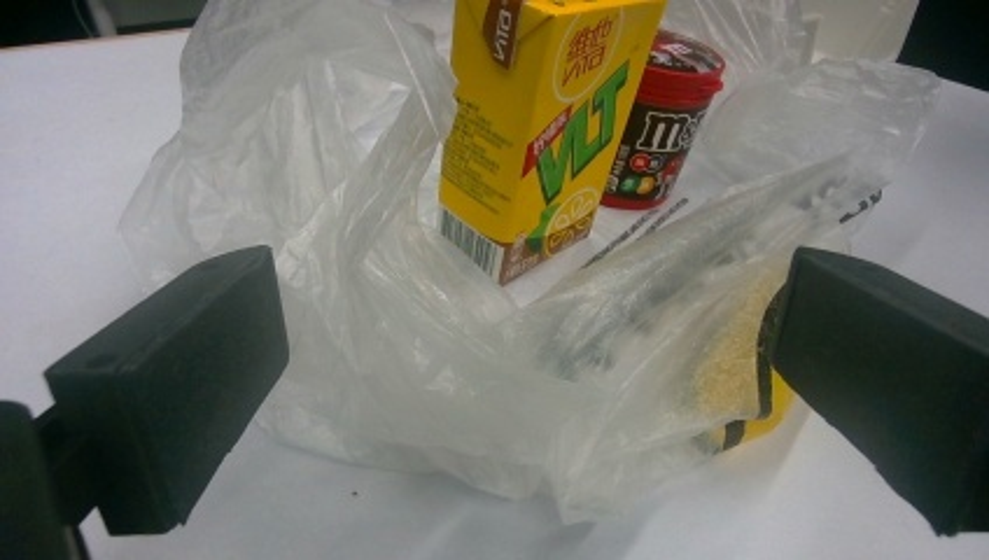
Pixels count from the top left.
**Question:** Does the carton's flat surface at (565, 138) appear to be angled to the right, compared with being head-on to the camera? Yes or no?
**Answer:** yes

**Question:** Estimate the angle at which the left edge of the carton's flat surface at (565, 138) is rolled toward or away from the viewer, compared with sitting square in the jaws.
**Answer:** 43 degrees toward the viewer

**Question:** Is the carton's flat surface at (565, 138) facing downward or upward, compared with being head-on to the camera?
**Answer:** downward

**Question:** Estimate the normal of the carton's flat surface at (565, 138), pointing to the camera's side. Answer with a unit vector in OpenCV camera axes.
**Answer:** [0.68, 0.55, -0.48]

